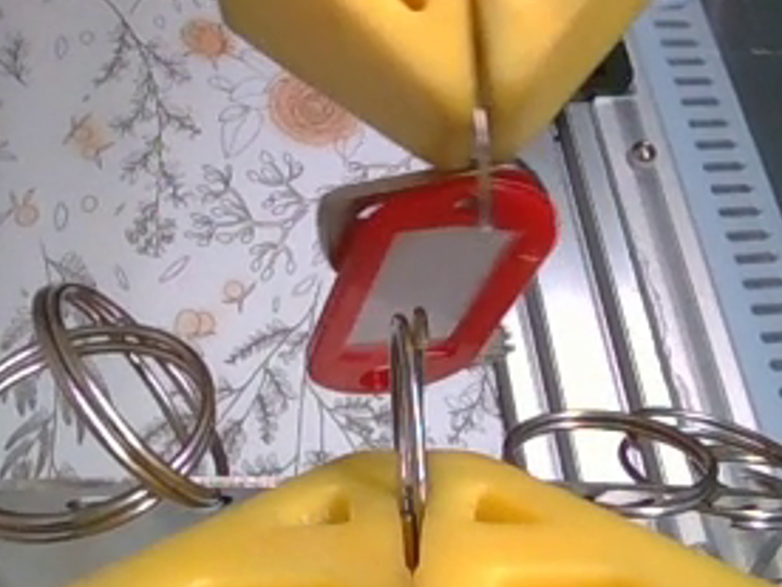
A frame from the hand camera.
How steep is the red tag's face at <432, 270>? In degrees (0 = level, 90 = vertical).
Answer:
89 degrees.
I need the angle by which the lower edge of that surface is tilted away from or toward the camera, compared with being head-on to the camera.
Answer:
Away by 62 degrees.
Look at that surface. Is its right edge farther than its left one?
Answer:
Yes.
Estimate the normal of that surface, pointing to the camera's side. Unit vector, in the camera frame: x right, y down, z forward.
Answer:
(0.09, 0.89, -0.45)
